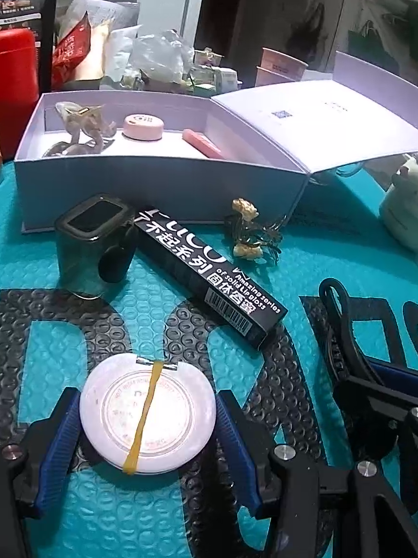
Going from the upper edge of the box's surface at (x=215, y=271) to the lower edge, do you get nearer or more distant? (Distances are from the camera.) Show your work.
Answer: Normal (right, down, forward): [0.26, -0.67, -0.70]
Result: nearer
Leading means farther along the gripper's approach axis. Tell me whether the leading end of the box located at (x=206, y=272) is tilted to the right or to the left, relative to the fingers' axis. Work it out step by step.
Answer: Ends: left (x=135, y=215); right (x=274, y=332)
Axis, right to left (right, down, forward): [-0.73, -0.62, 0.30]
Fingers: [-0.22, -0.14, 0.97]
Result: left
